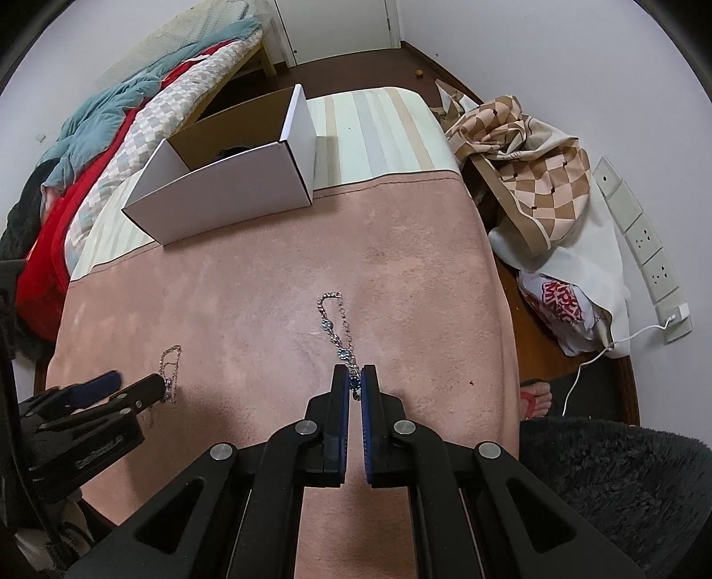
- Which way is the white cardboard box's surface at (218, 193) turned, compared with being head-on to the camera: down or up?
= Down
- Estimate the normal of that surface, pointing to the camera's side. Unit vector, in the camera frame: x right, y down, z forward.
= (0.07, 0.90, -0.43)
